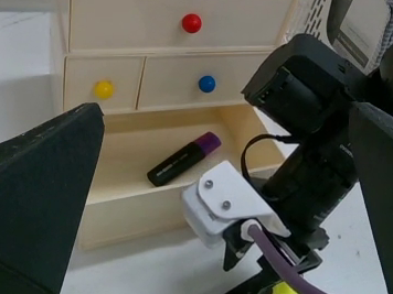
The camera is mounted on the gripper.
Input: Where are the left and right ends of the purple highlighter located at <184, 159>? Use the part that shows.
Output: <151, 183> and <217, 135>
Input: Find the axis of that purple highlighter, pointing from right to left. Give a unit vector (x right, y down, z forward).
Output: [-0.72, 0.50, -0.48]
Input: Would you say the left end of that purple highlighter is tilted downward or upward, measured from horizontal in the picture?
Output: downward
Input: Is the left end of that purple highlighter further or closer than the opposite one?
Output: closer
